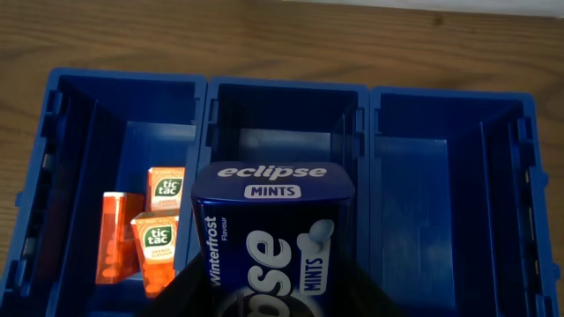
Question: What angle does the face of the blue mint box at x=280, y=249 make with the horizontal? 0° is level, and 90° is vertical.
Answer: 31 degrees

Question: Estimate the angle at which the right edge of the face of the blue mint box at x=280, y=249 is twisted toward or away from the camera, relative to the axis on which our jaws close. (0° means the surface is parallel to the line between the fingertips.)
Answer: away from the camera by 2 degrees

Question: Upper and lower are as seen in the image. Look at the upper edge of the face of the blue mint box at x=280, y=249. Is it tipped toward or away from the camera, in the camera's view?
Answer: toward the camera

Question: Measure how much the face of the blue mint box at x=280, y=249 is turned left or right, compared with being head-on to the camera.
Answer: right by 2 degrees

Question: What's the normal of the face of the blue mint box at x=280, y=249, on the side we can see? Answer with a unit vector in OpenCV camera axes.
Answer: x=0.03, y=0.31, z=-0.95

